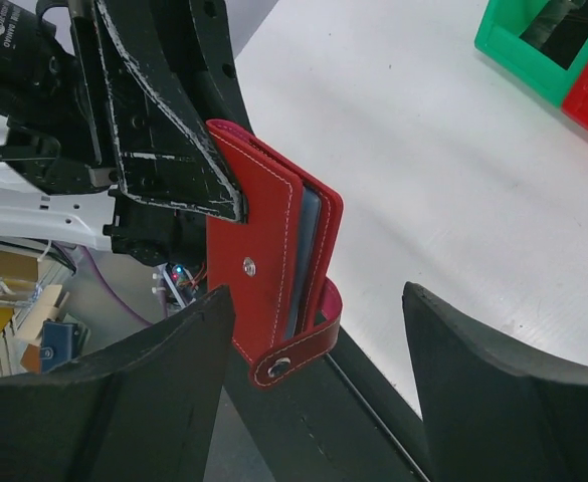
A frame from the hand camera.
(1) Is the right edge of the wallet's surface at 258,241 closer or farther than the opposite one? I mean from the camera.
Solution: closer
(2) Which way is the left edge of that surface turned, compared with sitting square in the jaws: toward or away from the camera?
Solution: away
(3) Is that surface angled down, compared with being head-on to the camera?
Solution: yes
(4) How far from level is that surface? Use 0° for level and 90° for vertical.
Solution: 34 degrees
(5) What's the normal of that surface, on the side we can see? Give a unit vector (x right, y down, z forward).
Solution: x=-0.79, y=0.21, z=-0.58
